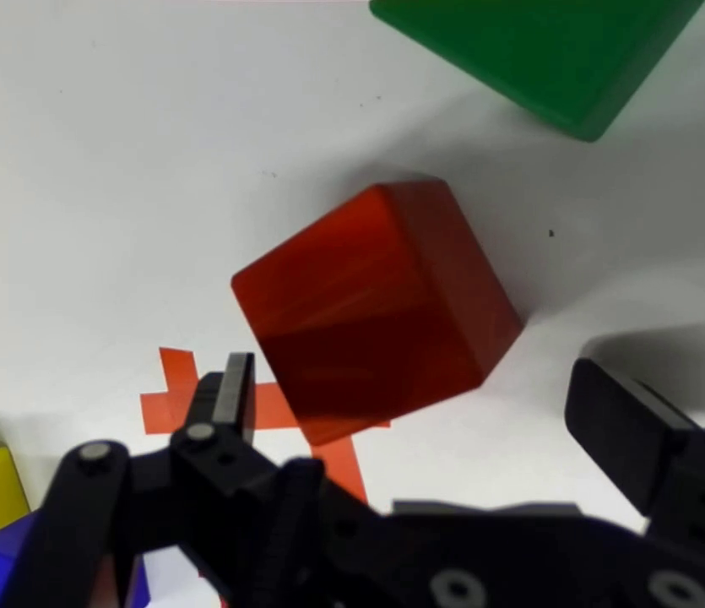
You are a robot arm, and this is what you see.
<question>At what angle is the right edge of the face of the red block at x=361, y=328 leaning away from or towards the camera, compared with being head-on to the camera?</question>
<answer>27° towards the camera.</answer>
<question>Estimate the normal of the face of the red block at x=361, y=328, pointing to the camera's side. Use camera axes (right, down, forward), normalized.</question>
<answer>(-0.45, 0.21, -0.87)</answer>
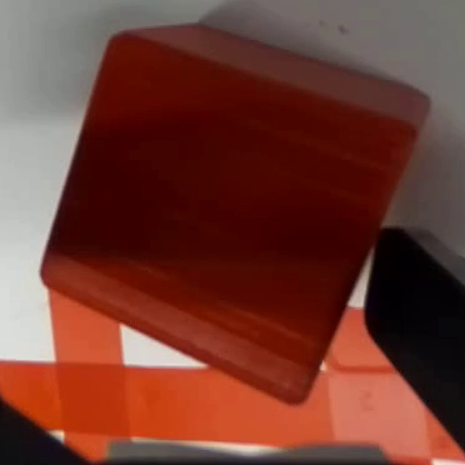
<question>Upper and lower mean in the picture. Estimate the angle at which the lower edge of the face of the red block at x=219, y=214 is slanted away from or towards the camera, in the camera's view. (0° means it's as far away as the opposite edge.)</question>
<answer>6° away from the camera.</answer>
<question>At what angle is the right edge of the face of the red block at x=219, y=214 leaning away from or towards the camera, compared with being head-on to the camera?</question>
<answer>11° towards the camera.</answer>
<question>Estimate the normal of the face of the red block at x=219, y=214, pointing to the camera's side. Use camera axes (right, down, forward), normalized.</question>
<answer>(-0.17, 0.13, -0.98)</answer>
